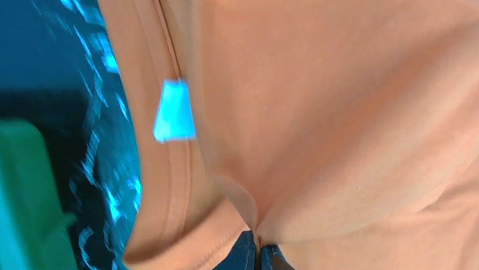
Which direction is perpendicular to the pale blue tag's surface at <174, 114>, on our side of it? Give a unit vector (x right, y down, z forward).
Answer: (0.07, 0.15, -0.99)
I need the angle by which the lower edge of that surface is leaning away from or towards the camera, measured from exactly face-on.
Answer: Away by 6°.
